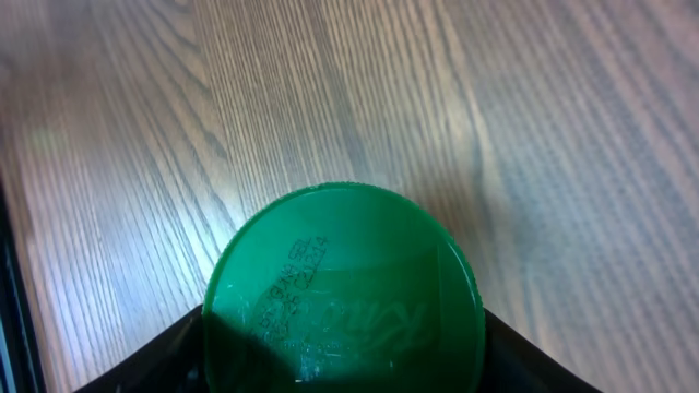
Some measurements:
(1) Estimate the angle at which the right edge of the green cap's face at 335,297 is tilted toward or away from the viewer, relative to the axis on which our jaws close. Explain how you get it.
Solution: Normal (right, down, forward): (-0.05, -0.17, -0.98)
Line between the fingertips: (1.00, 0.01, 0.00)
Result: toward by 3 degrees
